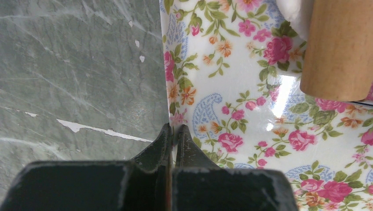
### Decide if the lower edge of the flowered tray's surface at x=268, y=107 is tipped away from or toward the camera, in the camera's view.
Away.

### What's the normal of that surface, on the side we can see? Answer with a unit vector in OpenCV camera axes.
(-0.10, 0.40, -0.91)

